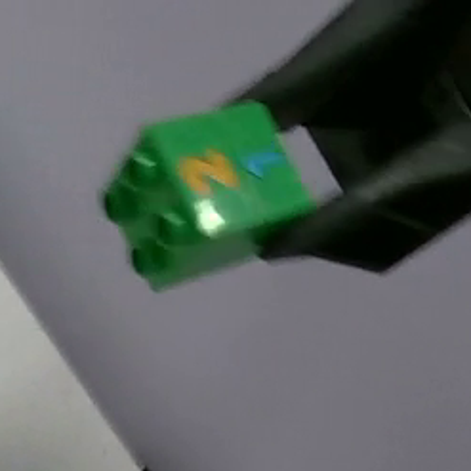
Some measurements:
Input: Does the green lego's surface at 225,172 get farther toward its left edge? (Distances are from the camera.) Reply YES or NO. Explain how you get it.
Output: Normal (right, down, forward): x=0.49, y=-0.46, z=-0.74
Result: NO
